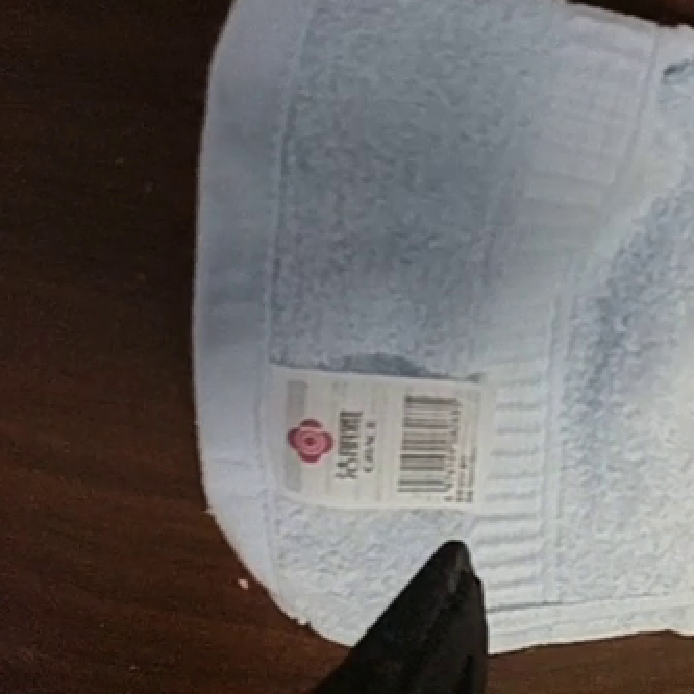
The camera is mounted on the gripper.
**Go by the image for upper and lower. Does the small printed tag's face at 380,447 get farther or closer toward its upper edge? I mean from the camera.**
closer

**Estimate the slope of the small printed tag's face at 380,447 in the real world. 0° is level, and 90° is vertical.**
4 deg

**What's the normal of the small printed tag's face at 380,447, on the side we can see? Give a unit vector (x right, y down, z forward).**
[-0.02, 0.30, -0.95]

